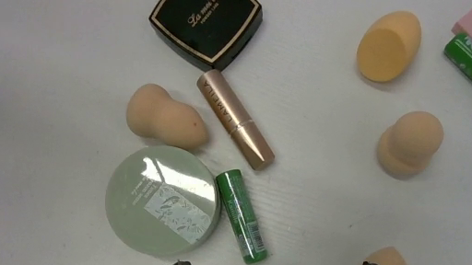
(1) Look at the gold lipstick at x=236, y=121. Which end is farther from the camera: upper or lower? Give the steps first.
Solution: Ends: lower x=267, y=166; upper x=204, y=73
Axis, upper to lower (right, down, forward): [0.54, 0.78, -0.30]
Result: the upper end
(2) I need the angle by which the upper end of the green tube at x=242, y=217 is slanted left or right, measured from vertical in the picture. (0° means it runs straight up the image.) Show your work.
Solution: Ends: upper x=225, y=172; lower x=258, y=261
Result: 20° left
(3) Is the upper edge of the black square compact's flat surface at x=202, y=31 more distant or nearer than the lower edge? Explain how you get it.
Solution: Normal (right, down, forward): [-0.07, -0.27, -0.96]
Result: more distant
